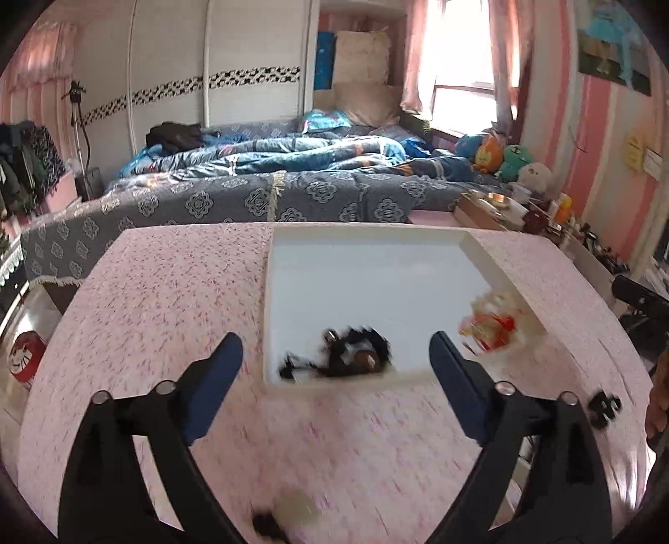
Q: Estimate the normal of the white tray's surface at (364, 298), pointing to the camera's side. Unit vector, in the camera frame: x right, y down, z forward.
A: [0.09, -0.76, -0.64]
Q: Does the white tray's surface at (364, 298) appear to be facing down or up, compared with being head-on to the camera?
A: Up
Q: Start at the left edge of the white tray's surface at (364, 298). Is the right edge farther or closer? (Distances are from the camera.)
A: Farther
